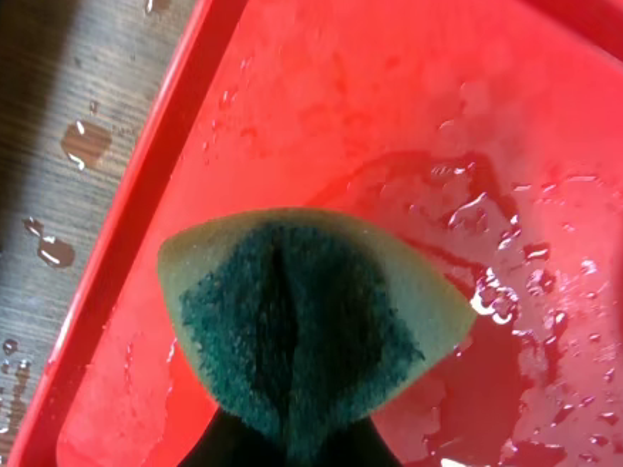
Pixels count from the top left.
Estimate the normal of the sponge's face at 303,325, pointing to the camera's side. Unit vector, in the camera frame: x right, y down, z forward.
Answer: (0.10, -0.31, -0.95)
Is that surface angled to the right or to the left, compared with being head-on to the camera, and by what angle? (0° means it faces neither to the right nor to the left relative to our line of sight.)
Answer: 5° to the right.
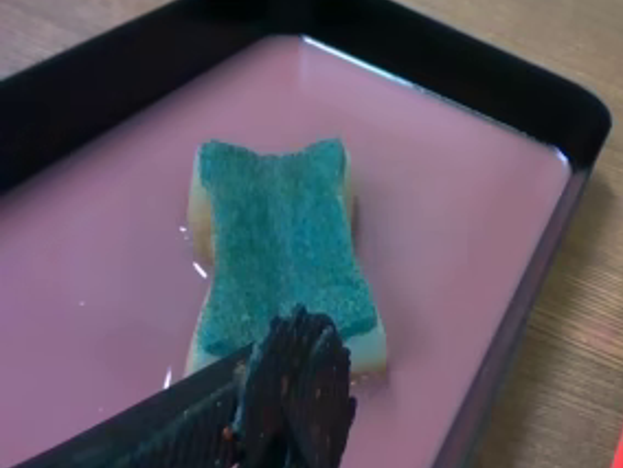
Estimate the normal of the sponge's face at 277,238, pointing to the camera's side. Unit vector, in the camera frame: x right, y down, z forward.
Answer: (-0.01, -0.61, -0.79)
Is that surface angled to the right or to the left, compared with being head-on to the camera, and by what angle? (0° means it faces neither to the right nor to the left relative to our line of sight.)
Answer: 2° to the left.
